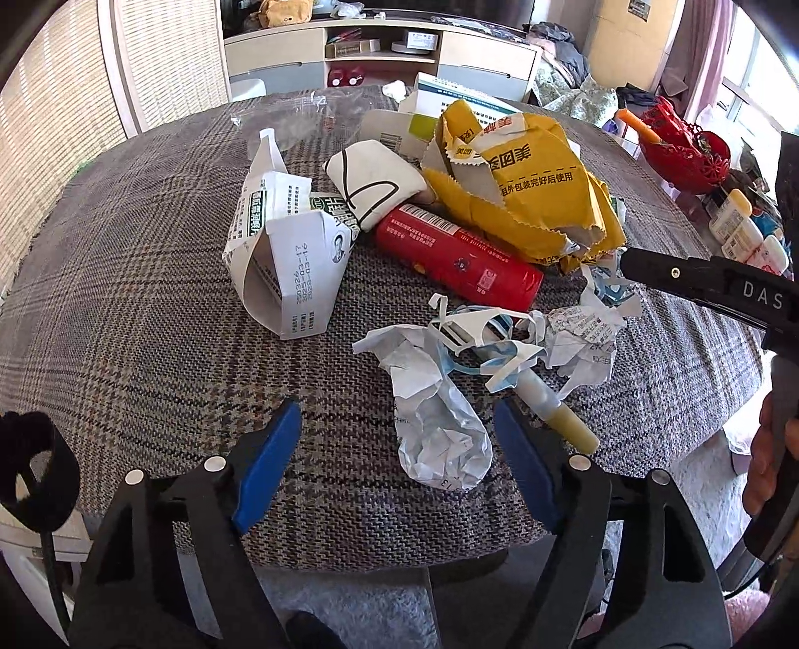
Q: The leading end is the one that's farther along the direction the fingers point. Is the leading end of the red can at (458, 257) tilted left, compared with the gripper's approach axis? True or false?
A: True.
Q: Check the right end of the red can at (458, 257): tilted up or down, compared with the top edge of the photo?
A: Down.
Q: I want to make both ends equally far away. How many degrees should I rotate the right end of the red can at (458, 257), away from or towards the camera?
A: Turn it away from the camera by 12 degrees.
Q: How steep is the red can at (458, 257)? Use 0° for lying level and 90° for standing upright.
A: 1 degree.
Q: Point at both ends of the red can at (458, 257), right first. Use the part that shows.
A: (534, 300) and (379, 219)
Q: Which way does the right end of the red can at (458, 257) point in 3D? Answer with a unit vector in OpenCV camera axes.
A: (0.83, 0.50, -0.24)
